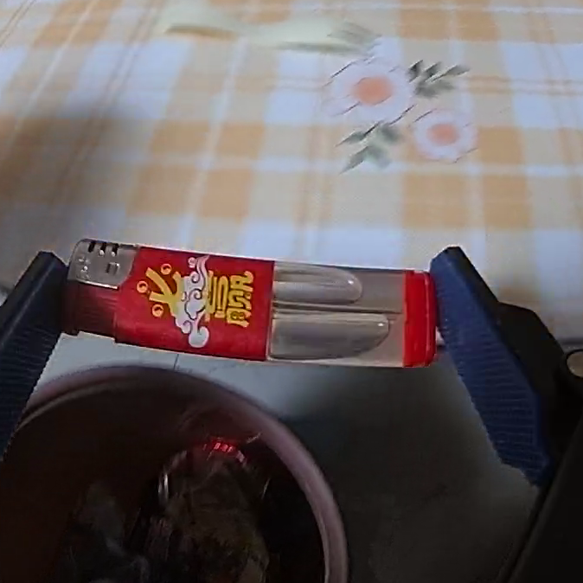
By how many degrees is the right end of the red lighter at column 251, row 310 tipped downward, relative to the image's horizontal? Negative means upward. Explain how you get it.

Ends: right column 437, row 324; left column 66, row 280
Result: 7

